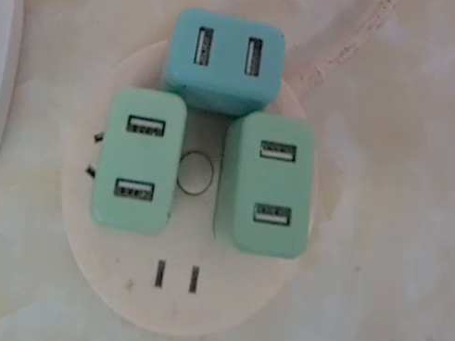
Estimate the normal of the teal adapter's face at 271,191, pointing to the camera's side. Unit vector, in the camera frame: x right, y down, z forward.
x=0.17, y=-0.02, z=-0.99
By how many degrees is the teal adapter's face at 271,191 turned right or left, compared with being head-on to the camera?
Right by 13°
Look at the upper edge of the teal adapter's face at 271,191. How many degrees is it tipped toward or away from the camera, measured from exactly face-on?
0°
